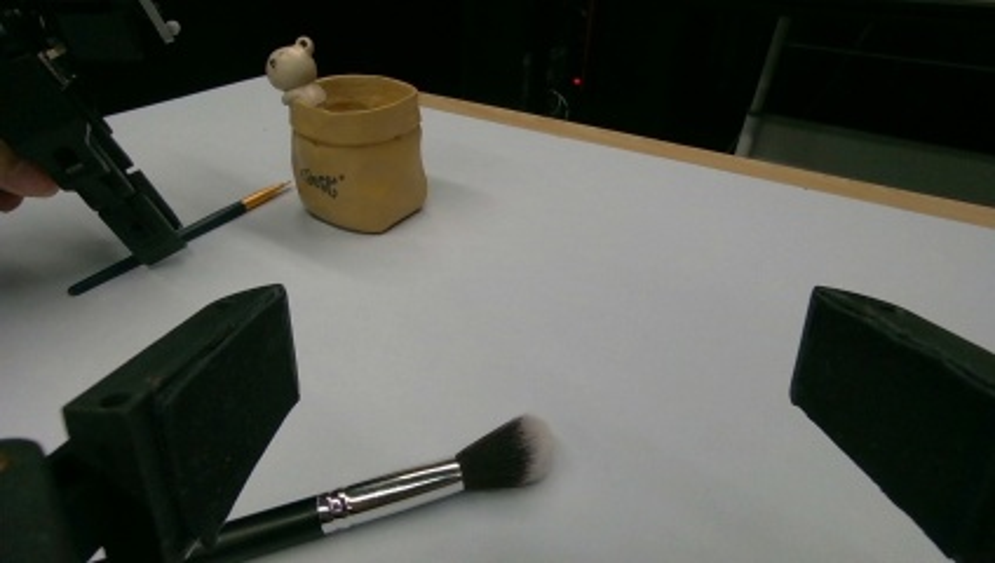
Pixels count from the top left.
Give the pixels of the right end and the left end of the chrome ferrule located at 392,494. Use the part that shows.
460,474 and 318,515

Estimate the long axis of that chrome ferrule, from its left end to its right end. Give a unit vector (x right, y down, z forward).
x=0.95, y=-0.20, z=0.22

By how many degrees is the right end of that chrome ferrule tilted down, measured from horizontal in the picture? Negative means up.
-16

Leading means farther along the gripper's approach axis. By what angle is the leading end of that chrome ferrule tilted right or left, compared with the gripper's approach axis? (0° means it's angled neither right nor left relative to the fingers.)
74° right

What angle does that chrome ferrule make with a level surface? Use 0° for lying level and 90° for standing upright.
2°

